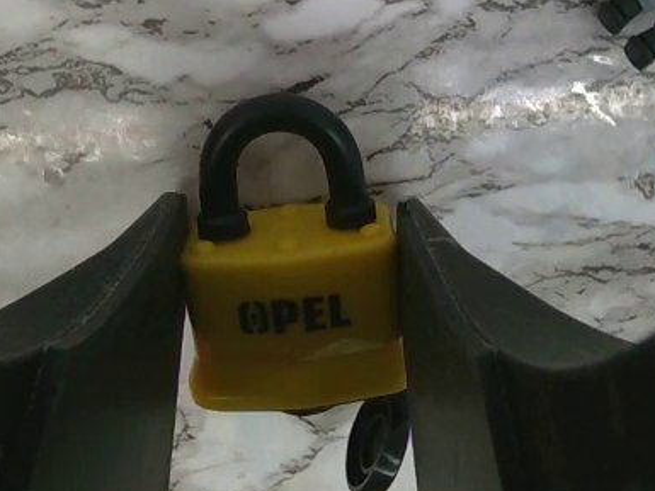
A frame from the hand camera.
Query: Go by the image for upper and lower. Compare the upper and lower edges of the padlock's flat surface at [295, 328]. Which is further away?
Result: The lower edge
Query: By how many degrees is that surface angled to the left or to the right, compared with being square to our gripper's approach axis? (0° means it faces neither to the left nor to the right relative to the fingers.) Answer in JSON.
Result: {"direction": "right", "degrees": 3}
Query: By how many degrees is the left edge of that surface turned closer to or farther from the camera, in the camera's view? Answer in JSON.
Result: {"direction": "none", "degrees": 0}
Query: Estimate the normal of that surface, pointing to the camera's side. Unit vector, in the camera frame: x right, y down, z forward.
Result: x=0.04, y=0.40, z=-0.91
